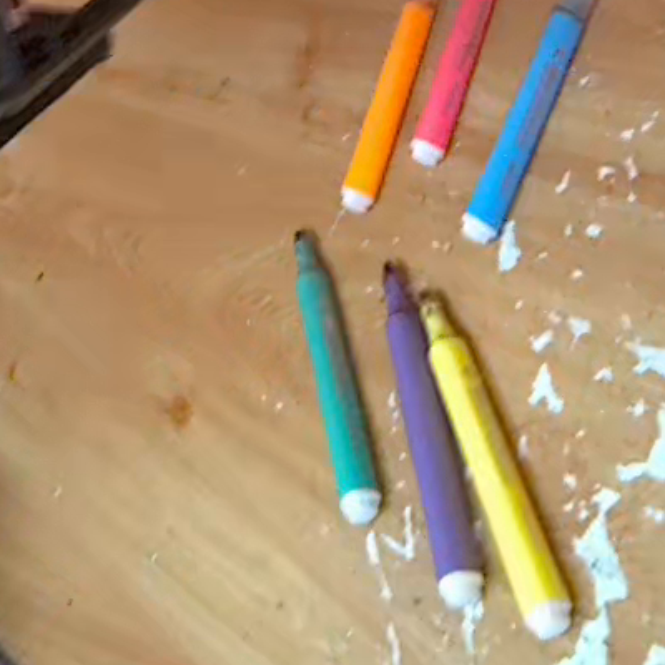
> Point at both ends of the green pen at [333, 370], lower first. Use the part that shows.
[367, 524] and [302, 230]
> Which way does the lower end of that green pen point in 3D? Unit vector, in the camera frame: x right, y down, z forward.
(0.21, 0.81, -0.55)
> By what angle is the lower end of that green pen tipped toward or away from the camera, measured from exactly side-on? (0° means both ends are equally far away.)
32° toward the camera
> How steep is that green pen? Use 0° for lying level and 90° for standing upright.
1°
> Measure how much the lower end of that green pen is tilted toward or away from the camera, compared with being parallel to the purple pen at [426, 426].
1° toward the camera
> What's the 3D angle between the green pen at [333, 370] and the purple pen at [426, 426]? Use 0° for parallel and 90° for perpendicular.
3°
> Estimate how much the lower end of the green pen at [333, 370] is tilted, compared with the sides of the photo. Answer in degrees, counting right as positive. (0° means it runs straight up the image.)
12
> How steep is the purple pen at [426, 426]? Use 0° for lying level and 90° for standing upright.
1°
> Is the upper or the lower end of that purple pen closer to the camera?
the lower end
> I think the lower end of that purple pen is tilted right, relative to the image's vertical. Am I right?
yes
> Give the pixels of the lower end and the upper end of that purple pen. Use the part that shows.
[468, 609] and [389, 263]
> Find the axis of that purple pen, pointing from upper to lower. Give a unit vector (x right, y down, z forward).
(0.16, 0.83, -0.53)
